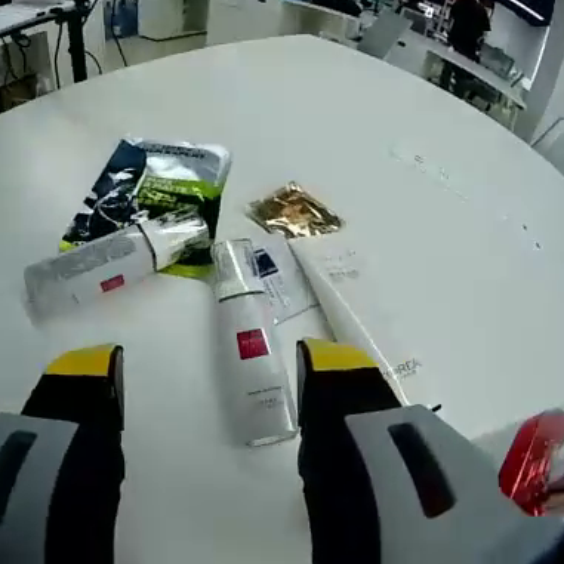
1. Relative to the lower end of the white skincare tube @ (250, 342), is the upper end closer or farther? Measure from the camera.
farther
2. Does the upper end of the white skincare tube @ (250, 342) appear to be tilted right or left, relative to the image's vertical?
left
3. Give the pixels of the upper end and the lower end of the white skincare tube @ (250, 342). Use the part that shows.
(228, 240) and (271, 443)
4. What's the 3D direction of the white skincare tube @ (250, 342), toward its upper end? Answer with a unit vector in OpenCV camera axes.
(-0.27, -0.82, 0.51)
